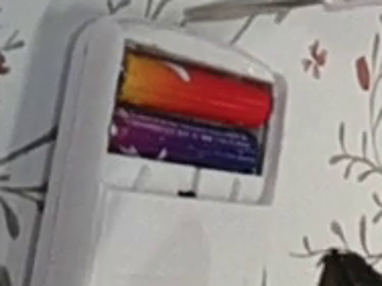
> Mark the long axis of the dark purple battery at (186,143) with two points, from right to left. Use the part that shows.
(263,157) and (110,127)
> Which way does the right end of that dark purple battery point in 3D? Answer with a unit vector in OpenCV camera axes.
[0.71, 0.15, 0.69]
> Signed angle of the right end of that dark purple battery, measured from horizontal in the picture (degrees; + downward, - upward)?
11
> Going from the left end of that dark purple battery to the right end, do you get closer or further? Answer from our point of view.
further
